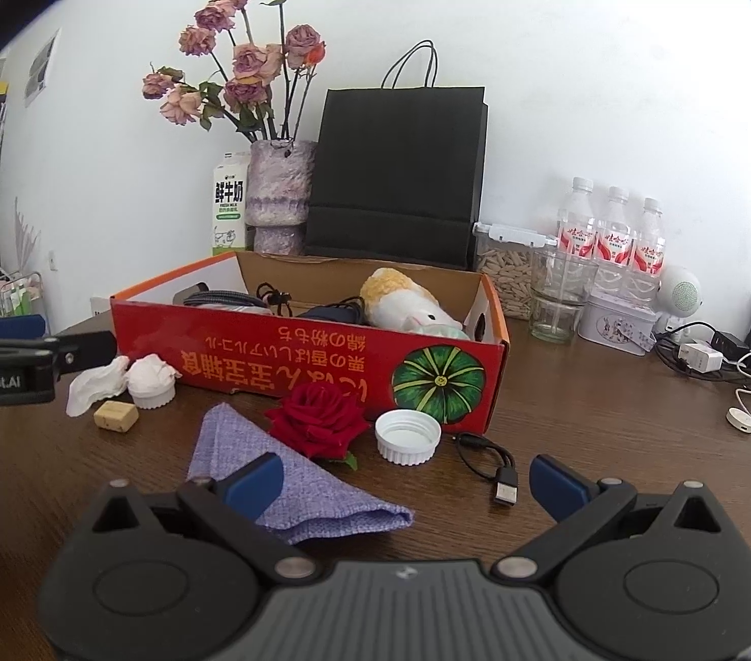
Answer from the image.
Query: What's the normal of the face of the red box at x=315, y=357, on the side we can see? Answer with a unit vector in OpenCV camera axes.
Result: (-0.20, 0.38, -0.90)
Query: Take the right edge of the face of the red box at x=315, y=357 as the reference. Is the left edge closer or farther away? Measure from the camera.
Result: farther away
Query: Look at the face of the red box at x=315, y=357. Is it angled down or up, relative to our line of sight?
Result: down
